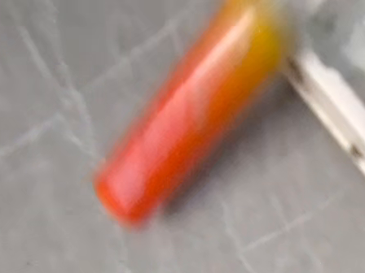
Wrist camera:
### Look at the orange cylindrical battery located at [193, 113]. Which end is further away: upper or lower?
The lower end.

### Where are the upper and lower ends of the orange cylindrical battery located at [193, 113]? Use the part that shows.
[283, 11] and [107, 209]

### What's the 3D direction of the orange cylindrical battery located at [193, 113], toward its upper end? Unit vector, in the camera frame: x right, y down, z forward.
[0.70, -0.69, -0.17]

